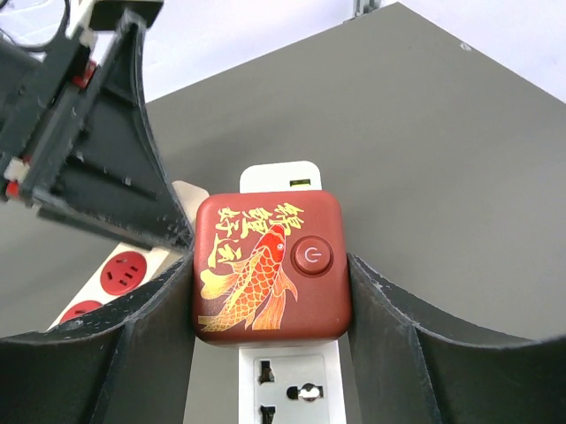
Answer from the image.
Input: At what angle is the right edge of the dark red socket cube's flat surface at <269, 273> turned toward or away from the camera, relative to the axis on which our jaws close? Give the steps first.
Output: Normal (right, down, forward): [0.02, -0.36, -0.93]
Line between the fingertips: [1.00, 0.01, 0.01]
Result: 0°
